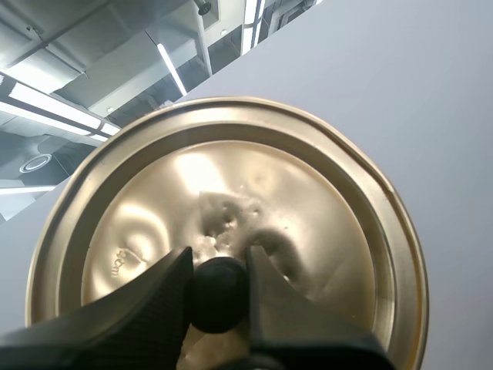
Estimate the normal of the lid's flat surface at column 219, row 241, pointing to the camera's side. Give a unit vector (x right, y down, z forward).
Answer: (-0.05, -0.26, -0.96)
